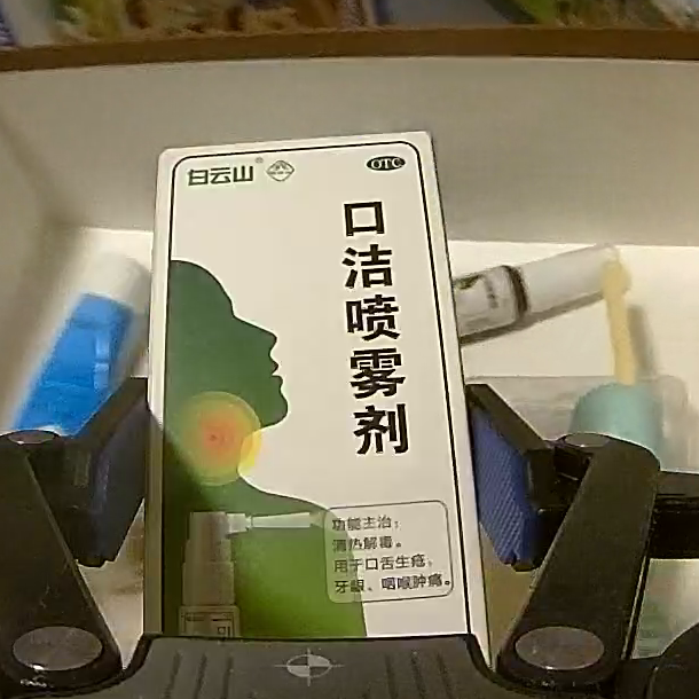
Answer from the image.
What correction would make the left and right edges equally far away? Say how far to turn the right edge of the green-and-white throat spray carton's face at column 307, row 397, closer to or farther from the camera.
turn it farther from the camera by 5 degrees

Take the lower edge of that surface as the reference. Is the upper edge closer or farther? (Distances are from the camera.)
farther

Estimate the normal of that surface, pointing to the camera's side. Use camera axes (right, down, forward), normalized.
[-0.04, -0.34, -0.94]

